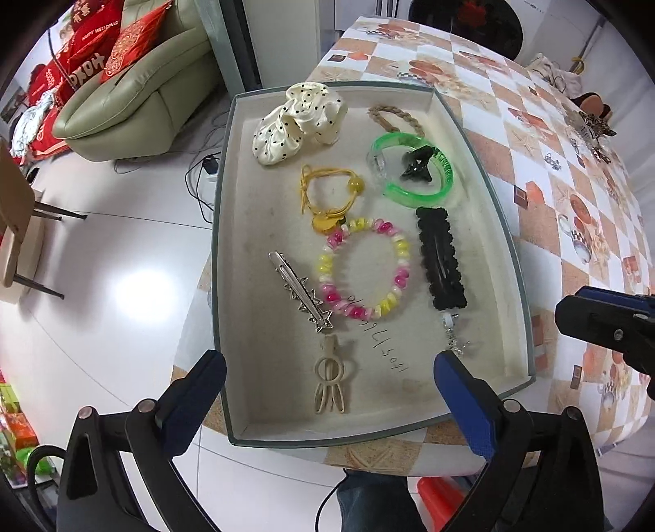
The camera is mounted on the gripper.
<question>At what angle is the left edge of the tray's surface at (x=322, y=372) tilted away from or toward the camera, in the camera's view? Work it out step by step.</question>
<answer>Normal (right, down, forward): [0.00, -0.30, -0.95]
Result: away by 1°</answer>
